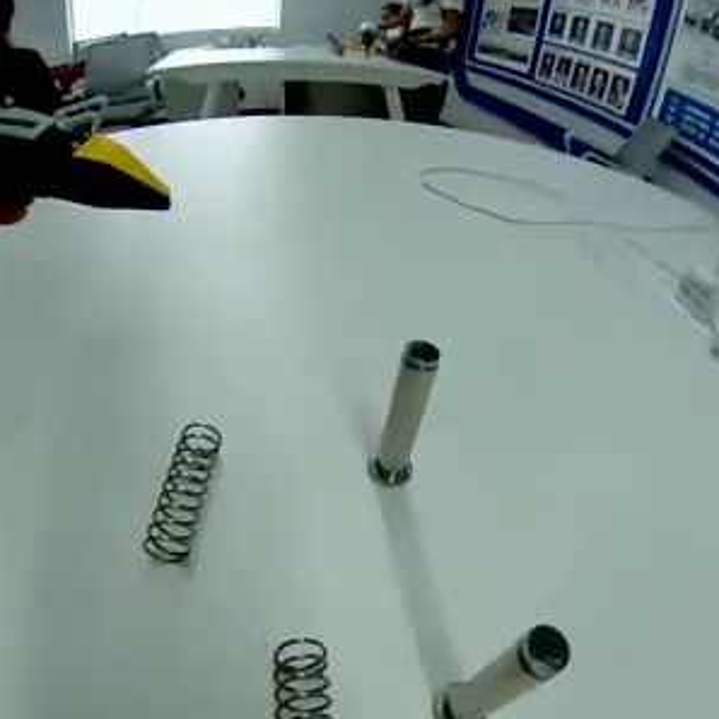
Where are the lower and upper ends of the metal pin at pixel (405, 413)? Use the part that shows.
(384, 485) and (425, 341)
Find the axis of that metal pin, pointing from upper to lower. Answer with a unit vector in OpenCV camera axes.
x=-0.13, y=0.77, z=0.63
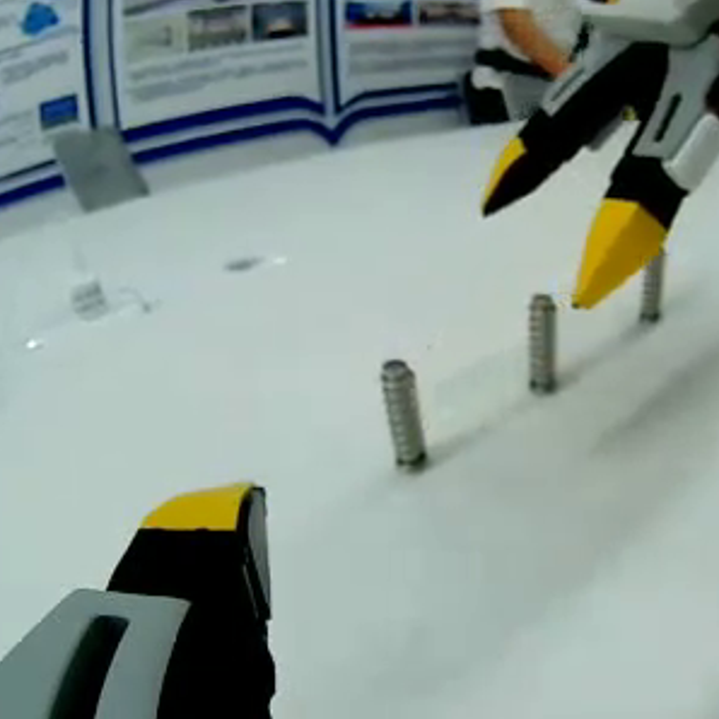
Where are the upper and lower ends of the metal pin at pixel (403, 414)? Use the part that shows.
(393, 360) and (414, 467)
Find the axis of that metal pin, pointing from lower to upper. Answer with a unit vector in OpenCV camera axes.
x=-0.16, y=-0.83, z=-0.53
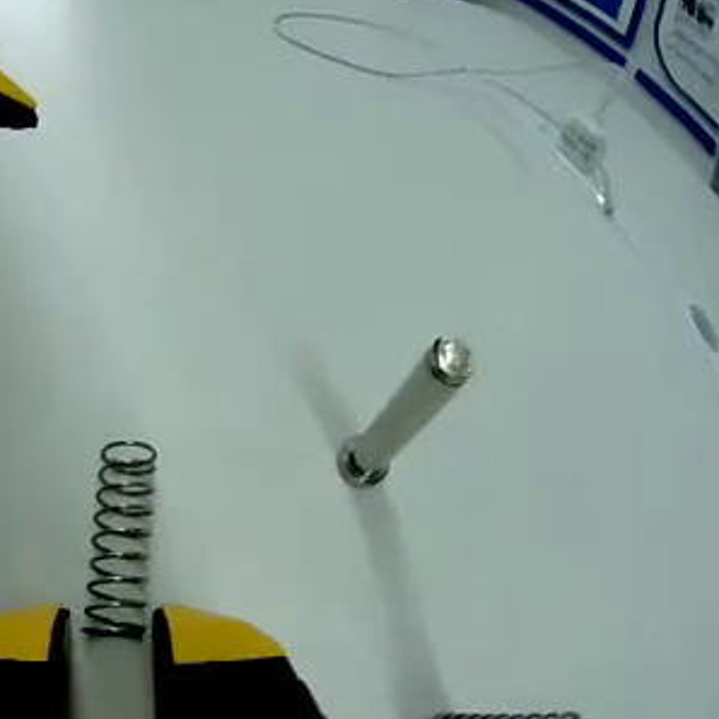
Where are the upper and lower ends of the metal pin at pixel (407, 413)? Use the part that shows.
(465, 344) and (345, 478)
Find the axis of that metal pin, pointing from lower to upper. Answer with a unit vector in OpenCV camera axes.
x=0.36, y=-0.56, z=-0.75
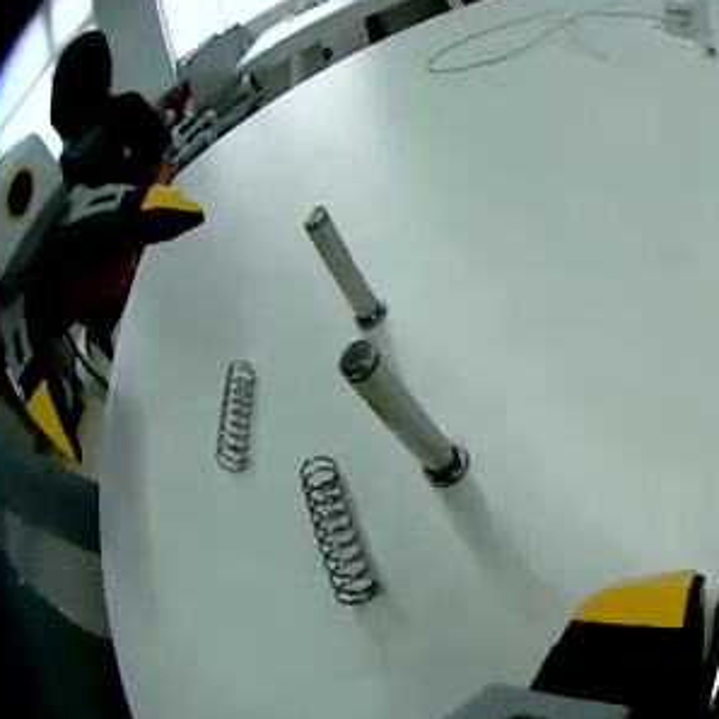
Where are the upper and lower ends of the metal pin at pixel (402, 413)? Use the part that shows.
(349, 344) and (459, 479)
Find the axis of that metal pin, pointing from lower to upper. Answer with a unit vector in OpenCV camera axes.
x=-0.50, y=-0.61, z=-0.62
